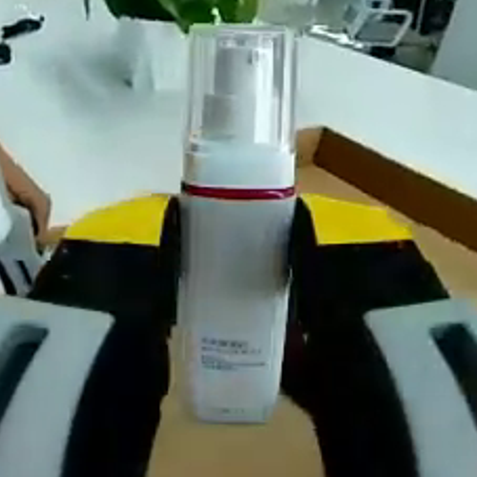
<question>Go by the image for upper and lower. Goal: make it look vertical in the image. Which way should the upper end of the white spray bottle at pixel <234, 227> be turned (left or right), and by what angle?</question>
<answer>Turn it 1 degree left.</answer>
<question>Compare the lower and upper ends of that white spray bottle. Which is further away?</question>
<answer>Lower.</answer>
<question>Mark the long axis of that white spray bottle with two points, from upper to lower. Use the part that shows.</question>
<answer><236, 25> and <228, 422></answer>
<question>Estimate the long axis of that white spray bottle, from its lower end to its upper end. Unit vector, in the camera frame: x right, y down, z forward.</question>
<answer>x=0.02, y=-0.94, z=-0.35</answer>
